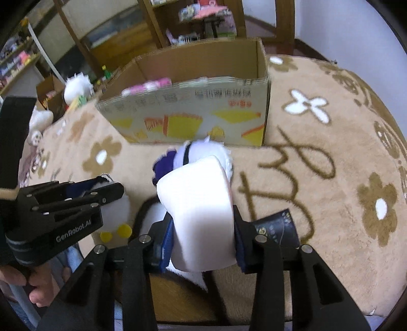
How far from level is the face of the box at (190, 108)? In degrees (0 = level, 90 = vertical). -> 90 degrees
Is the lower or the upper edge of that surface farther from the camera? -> the lower edge
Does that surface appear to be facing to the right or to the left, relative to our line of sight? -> to the left
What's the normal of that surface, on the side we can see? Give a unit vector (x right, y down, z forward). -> [-0.18, 0.89, -0.41]
